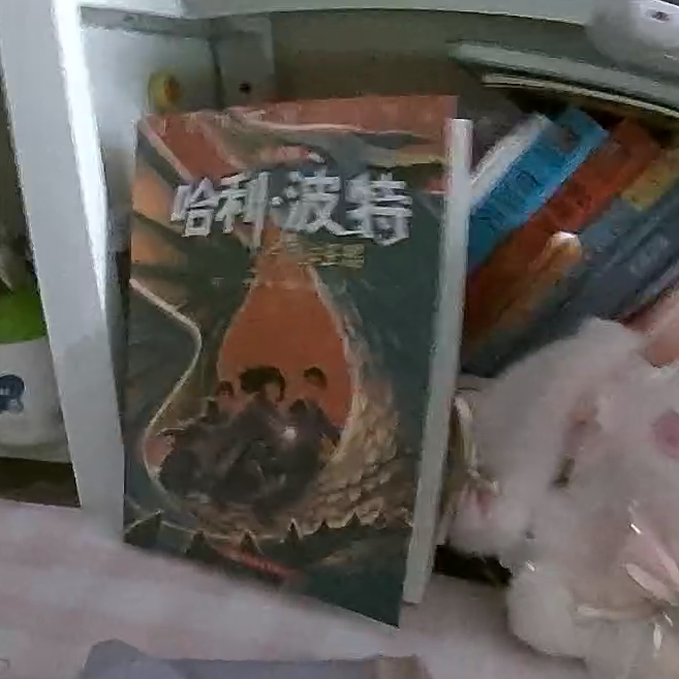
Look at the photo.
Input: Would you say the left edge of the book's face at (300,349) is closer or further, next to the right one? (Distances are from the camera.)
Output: Further.
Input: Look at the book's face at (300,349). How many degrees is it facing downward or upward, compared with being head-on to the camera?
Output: 0 deg.
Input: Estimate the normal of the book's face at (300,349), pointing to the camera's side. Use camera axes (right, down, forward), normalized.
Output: x=-0.46, y=-0.01, z=-0.89
